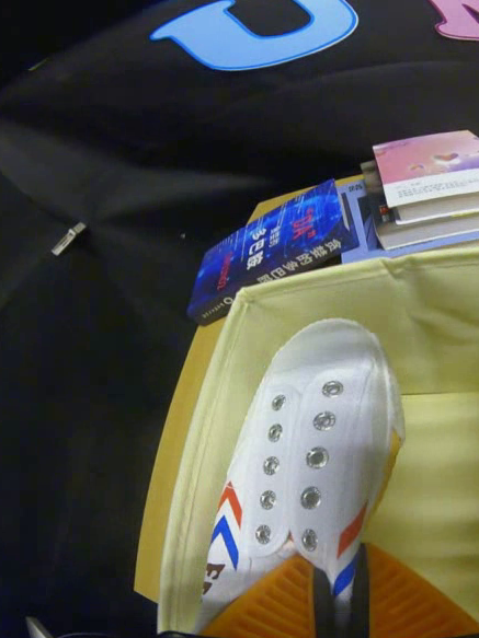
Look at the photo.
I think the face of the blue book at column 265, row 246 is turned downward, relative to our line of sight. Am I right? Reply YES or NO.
NO
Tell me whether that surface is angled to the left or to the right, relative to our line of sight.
left
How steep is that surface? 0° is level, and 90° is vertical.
7°
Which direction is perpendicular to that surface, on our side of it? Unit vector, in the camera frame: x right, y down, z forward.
x=-0.68, y=-0.50, z=-0.53
